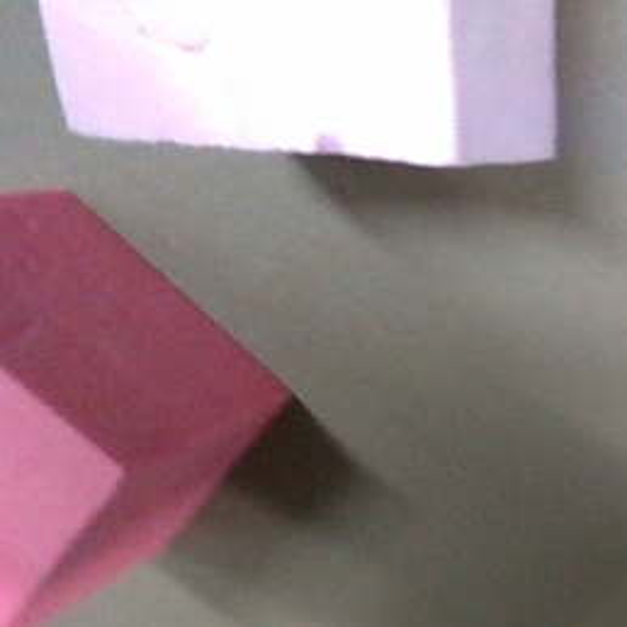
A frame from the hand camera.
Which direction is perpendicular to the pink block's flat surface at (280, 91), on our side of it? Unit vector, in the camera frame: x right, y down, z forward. (-0.45, 0.19, -0.87)
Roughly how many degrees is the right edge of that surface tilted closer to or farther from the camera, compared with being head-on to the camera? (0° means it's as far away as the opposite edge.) 27 degrees closer.
